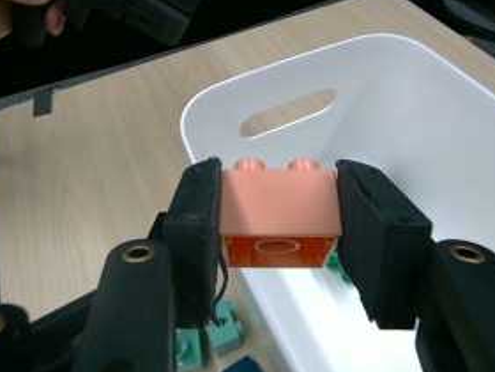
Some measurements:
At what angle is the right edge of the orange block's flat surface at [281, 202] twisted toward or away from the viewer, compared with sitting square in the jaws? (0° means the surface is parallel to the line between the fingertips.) 1° toward
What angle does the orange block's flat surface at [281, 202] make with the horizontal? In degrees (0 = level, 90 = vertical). 11°
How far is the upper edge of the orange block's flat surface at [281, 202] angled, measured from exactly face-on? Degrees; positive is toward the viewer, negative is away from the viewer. -22
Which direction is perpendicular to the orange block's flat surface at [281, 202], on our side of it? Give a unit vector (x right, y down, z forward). [0.00, -0.41, -0.91]
